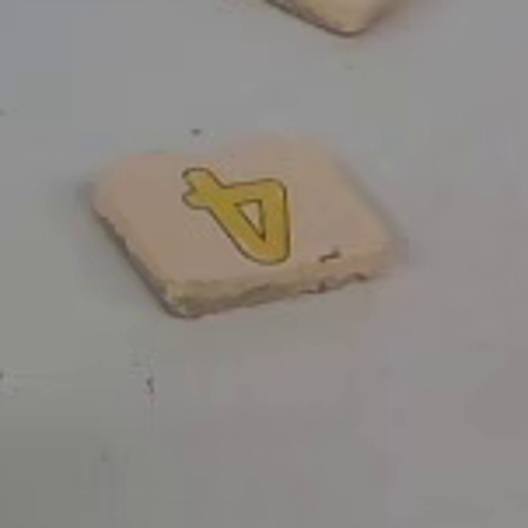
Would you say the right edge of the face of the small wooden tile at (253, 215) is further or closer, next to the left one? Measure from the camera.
further
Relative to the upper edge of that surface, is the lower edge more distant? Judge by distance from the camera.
no
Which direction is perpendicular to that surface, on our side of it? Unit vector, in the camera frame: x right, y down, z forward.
[0.09, -0.80, -0.60]
